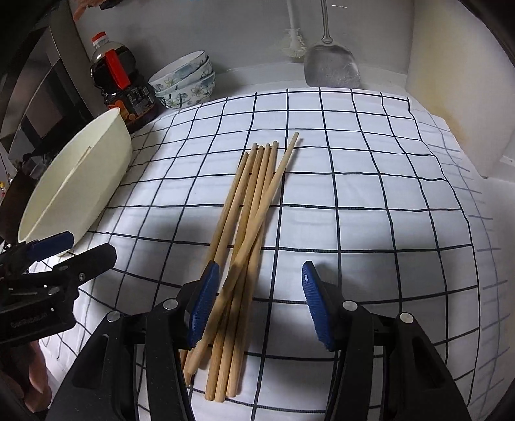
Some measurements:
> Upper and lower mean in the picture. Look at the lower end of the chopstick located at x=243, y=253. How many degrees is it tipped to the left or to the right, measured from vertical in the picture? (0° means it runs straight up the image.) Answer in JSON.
{"direction": "left", "degrees": 24}
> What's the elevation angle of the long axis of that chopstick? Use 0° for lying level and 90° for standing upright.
1°.
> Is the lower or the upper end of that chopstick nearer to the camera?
The lower end.
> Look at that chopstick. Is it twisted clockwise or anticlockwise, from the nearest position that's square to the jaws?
Clockwise.
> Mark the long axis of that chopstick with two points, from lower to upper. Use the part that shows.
x=190, y=373 and x=297, y=132
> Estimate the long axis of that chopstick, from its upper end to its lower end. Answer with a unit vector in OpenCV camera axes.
(-0.37, 0.81, -0.45)
